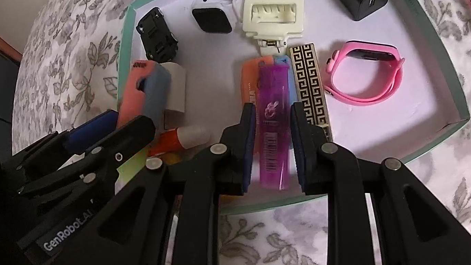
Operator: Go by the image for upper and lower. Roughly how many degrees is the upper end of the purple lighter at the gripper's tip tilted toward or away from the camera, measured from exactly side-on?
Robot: Toward by 8°
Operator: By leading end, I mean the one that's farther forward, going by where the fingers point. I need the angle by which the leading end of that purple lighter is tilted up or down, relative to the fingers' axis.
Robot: Up by 62°
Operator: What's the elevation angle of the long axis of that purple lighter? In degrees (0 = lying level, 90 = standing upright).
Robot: 10°
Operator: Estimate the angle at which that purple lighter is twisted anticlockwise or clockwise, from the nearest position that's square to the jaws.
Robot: Anticlockwise by 1°
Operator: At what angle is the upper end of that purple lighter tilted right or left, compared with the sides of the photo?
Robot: Left by 1°
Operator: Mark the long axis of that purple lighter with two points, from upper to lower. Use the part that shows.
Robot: <272, 64> and <274, 189>
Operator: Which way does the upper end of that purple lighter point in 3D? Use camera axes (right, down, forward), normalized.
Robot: x=-0.01, y=-0.99, z=-0.14
